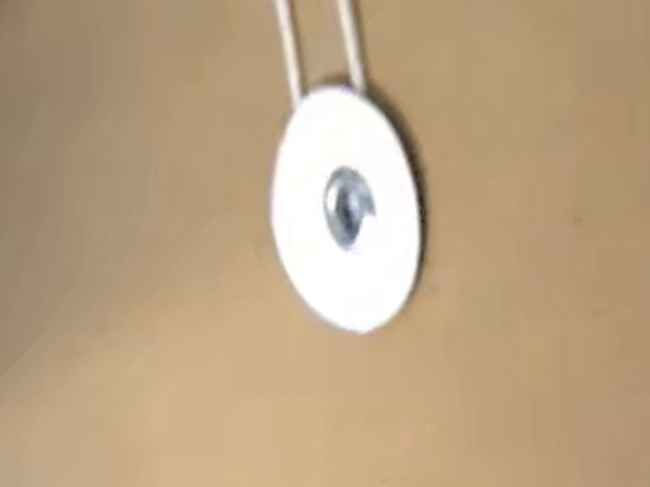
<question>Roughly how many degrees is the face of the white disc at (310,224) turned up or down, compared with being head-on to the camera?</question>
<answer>Down by 3°.</answer>
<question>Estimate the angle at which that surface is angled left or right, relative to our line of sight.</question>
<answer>Left by 53°.</answer>
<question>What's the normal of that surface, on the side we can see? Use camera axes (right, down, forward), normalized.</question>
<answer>(-0.79, 0.04, -0.61)</answer>
